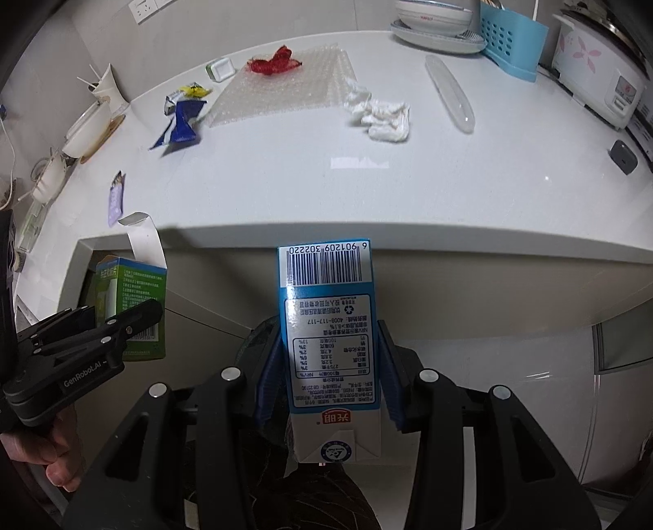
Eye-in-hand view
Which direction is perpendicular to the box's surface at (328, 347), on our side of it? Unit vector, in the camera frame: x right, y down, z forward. (-0.03, -0.15, -0.99)
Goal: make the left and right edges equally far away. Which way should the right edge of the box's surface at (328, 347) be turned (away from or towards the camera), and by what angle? turn it away from the camera by 1 deg
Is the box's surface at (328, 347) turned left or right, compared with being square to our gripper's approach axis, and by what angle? 0 deg
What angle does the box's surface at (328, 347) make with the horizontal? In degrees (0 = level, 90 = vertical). 17 deg
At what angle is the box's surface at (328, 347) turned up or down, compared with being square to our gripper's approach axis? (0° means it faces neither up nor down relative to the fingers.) up by 23 deg
